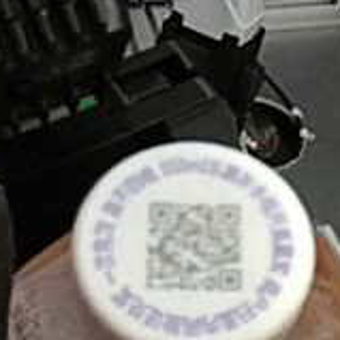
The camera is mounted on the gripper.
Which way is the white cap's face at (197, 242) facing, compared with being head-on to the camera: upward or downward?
Upward.
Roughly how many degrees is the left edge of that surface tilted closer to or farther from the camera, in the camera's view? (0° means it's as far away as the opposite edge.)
Closer to the camera by 5°.
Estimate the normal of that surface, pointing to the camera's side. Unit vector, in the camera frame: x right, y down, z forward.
[0.05, -0.40, -0.91]
